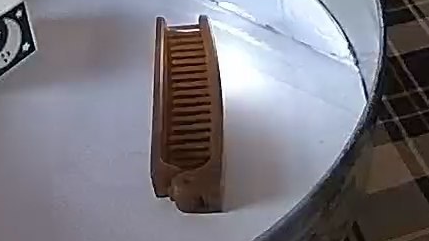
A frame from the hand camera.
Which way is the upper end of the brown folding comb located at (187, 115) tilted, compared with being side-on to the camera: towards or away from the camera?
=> Away from the camera
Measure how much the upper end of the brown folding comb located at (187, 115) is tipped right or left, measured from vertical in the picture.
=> 0 degrees
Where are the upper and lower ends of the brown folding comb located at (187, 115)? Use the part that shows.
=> (188, 16) and (187, 212)
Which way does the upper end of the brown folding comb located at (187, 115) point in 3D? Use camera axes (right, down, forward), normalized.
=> (-0.03, -0.75, 0.66)
